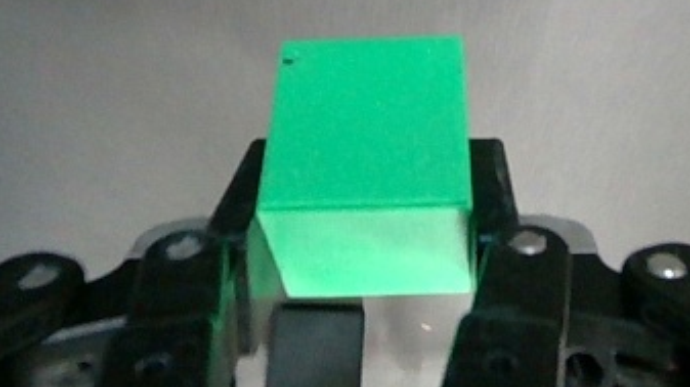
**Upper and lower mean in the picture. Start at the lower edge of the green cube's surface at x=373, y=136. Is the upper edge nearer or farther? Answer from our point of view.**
Farther

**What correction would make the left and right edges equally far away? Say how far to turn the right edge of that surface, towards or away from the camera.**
Turn it 7° away from the camera

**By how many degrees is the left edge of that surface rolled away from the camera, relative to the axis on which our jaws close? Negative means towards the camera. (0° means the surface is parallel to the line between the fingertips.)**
2

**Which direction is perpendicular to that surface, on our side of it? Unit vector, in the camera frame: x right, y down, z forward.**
[-0.12, -0.53, -0.84]

